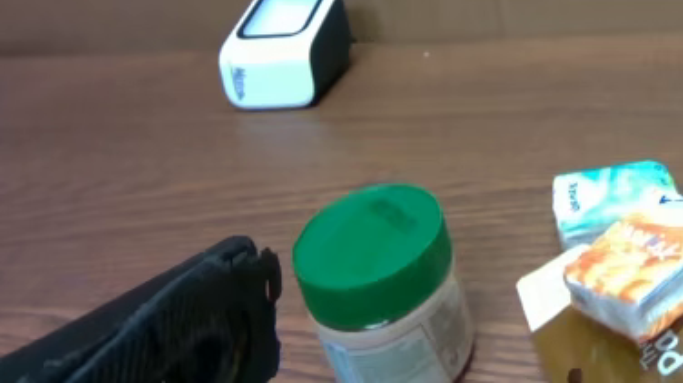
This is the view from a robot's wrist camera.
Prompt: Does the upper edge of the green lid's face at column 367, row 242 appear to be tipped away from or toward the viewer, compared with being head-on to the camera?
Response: away

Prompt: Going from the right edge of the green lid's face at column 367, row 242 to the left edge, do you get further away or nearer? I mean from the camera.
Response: further away

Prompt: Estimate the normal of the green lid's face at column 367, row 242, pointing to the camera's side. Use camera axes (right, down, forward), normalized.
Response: (-0.29, -0.78, -0.56)

